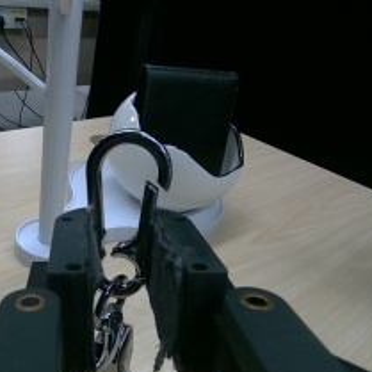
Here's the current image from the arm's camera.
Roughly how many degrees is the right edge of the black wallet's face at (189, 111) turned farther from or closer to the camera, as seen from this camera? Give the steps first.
Normal (right, down, forward): (0.50, 0.24, -0.83)
Result: Farther by 31 deg
